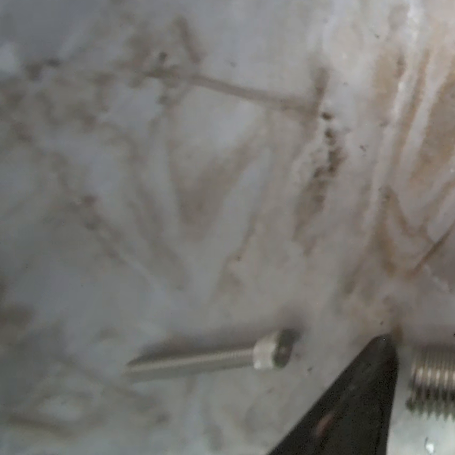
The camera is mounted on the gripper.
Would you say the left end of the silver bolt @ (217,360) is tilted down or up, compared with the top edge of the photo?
down
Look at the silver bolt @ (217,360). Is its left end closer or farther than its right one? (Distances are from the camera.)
farther
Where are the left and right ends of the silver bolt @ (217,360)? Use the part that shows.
(124,373) and (292,349)
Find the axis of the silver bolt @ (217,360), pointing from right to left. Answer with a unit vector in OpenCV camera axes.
x=-0.78, y=0.08, z=0.62
